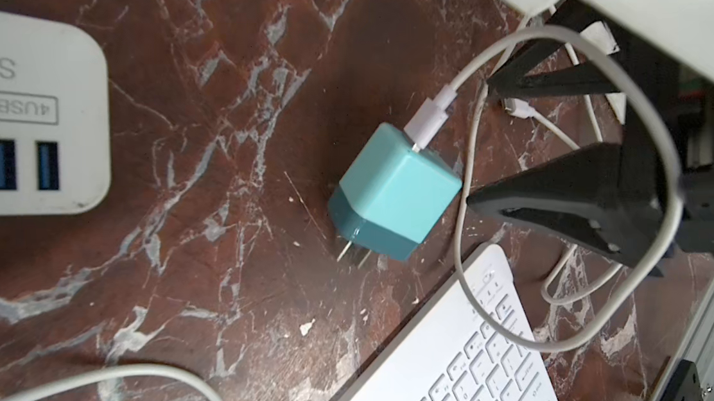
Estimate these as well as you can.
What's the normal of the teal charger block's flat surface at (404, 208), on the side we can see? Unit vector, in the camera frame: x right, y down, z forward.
x=0.35, y=0.50, z=-0.79
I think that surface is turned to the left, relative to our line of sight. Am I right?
No
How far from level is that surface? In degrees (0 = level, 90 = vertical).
33°
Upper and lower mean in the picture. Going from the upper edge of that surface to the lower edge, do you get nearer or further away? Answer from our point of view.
Further away
